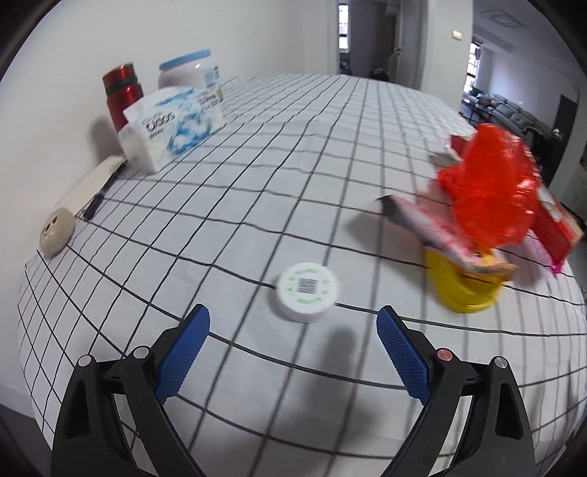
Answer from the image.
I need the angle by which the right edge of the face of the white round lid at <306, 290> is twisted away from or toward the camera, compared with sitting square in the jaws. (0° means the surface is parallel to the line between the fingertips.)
toward by 3 degrees
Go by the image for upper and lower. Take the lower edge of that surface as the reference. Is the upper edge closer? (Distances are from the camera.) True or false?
false
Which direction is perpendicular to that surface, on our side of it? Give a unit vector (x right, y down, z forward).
[-0.03, -0.64, -0.76]
